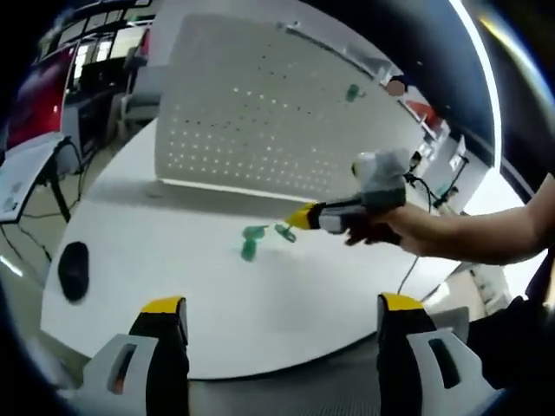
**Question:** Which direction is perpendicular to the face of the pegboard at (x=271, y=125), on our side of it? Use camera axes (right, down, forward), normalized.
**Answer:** x=0.23, y=0.67, z=-0.70

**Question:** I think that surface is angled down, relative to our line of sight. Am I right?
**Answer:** yep

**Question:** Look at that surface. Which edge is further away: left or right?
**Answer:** right

